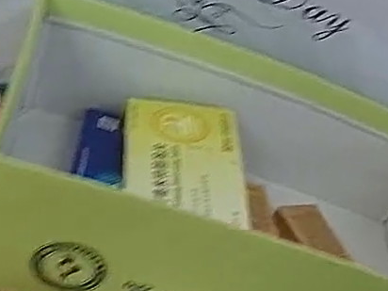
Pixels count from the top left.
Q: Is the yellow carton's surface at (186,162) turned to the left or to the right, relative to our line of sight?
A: right
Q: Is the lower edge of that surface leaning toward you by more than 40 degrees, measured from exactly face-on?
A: yes
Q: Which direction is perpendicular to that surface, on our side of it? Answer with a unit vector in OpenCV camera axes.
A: x=0.16, y=-0.79, z=-0.60
